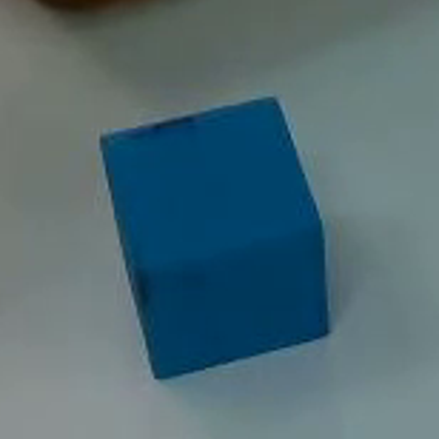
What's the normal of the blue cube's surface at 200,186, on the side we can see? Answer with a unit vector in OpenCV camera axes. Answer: (-0.08, -0.64, -0.76)
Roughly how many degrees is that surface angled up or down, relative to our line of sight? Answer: up by 41°
